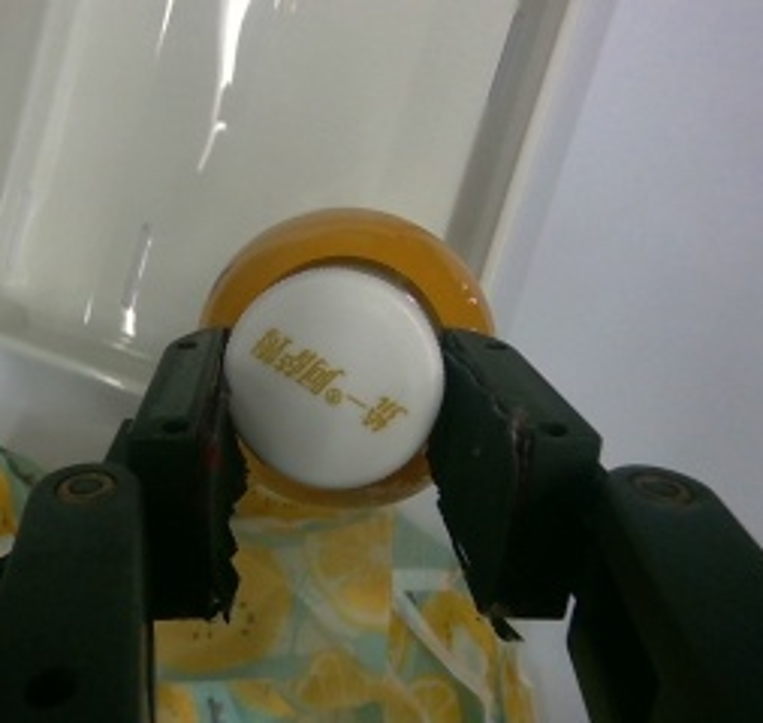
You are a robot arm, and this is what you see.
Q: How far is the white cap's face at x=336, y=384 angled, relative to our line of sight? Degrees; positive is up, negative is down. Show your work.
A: Normal (right, down, forward): x=0.02, y=0.04, z=-1.00
Result: -4
